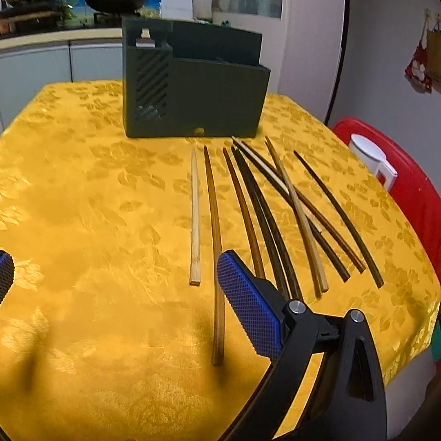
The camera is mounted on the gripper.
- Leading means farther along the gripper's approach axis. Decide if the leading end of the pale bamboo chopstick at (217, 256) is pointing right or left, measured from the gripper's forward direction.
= right
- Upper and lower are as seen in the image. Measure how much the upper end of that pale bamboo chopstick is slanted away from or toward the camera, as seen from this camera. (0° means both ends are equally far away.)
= away by 44°
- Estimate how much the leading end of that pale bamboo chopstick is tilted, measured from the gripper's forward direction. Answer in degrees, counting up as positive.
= 24
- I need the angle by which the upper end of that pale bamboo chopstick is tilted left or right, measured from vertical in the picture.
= left by 3°
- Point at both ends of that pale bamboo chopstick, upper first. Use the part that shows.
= (204, 146) and (217, 365)
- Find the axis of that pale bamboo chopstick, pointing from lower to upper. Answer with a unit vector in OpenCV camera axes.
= x=-0.10, y=-0.72, z=0.69
